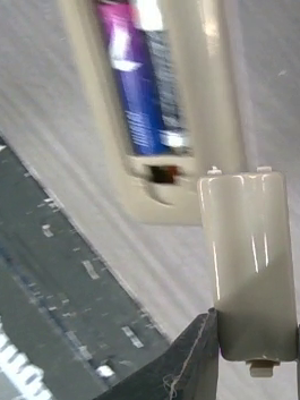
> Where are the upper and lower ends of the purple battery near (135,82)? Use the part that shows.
(114,2) and (154,155)
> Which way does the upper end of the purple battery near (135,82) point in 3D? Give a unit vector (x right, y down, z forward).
x=-0.24, y=-0.94, z=-0.22
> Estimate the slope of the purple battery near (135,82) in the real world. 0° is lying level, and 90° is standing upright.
16 degrees
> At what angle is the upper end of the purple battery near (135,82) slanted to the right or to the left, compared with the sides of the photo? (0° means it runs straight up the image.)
14 degrees left
